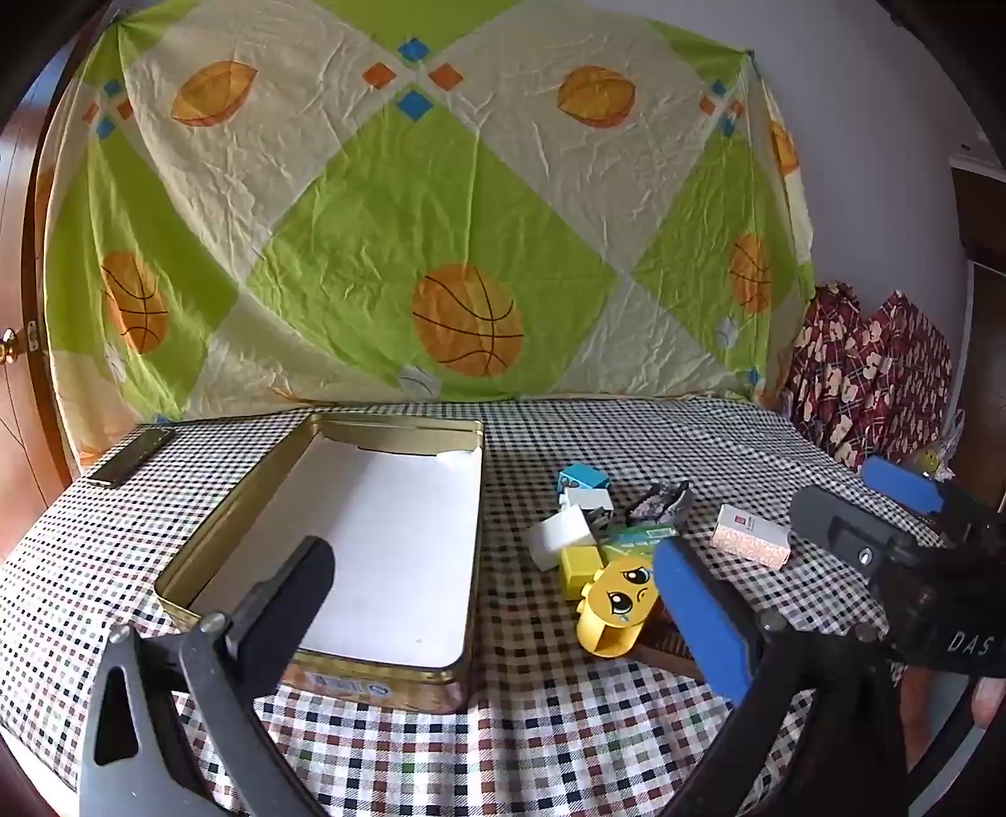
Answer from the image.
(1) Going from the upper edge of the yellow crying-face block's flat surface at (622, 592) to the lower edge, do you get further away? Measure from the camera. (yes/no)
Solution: no
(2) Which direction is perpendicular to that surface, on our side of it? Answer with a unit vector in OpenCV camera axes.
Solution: [0.05, -0.93, -0.36]
